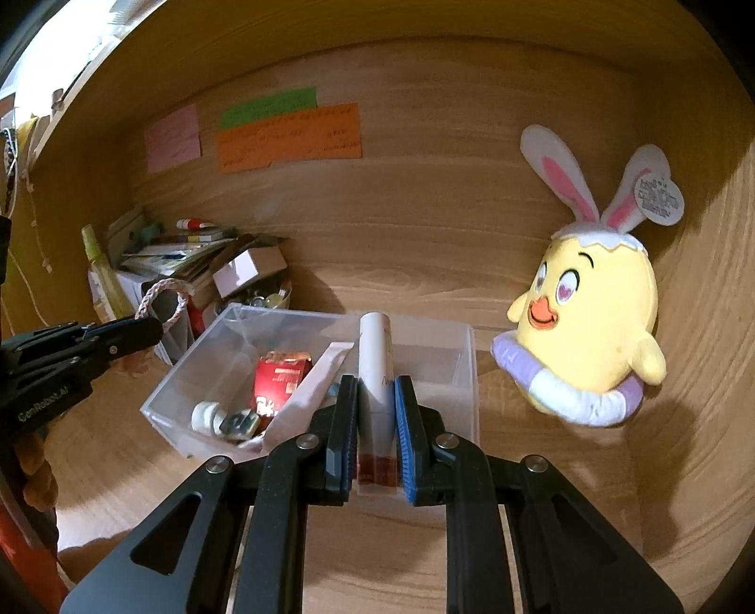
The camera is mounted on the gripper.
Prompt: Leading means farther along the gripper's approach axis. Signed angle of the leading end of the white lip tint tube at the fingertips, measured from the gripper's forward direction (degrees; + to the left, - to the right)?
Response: 0

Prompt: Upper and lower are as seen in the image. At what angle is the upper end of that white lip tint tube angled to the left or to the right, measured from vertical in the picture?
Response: 1° to the left

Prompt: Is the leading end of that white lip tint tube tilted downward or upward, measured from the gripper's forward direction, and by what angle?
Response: 34° upward

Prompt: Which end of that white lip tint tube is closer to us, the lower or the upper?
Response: the lower end

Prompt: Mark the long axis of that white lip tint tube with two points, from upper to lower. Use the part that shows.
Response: (375,312) and (377,494)

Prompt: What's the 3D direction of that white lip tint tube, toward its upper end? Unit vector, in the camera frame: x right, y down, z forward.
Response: x=-0.01, y=-0.73, z=0.68

